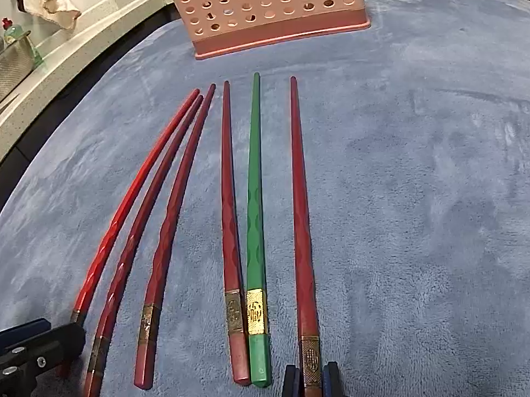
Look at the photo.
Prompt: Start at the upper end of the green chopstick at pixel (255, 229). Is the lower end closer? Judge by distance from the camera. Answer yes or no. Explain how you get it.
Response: Ends: lower (262, 387); upper (257, 72)
Axis, upper to lower (right, down, forward): (0.03, 0.71, -0.70)
Result: yes

